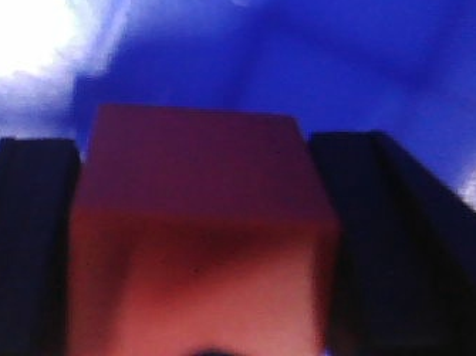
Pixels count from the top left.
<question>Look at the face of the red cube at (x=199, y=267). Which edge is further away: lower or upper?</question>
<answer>Lower.</answer>
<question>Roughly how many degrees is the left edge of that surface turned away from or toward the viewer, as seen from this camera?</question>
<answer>Toward by 3 degrees.</answer>
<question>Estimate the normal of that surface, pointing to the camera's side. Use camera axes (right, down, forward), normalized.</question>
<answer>x=0.09, y=0.43, z=-0.90</answer>
